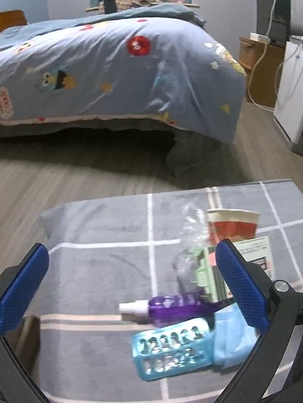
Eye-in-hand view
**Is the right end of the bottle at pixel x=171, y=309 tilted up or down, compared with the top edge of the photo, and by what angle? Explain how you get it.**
Ends: right x=223, y=303; left x=119, y=309
Result: 3° up

